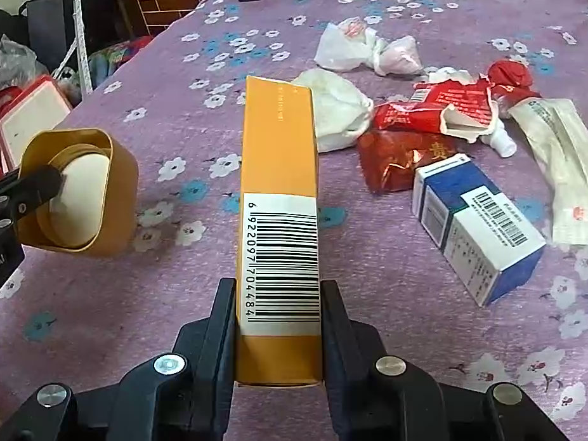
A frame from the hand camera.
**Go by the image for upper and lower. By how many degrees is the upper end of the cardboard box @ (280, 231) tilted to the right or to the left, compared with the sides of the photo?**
1 deg to the left

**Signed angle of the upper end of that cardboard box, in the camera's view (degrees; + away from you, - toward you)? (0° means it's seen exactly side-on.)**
23

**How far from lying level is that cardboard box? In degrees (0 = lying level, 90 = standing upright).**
19 deg

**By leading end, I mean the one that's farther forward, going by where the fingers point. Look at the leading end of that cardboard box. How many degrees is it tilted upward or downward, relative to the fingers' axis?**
49 deg upward

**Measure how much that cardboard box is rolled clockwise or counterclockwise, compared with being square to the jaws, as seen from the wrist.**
1 deg counterclockwise

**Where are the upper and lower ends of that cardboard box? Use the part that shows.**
(276, 76) and (282, 385)

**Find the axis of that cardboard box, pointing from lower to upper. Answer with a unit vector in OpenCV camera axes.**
(-0.03, -0.93, 0.36)

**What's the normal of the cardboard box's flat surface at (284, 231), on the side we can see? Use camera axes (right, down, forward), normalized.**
(0.15, -0.36, -0.92)

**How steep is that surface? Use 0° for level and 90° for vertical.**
25 deg

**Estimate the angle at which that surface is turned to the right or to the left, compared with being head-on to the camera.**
8 deg to the right

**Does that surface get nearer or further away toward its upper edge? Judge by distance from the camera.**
further away

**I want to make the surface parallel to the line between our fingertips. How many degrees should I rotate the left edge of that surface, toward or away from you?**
turn it 6 deg away from me

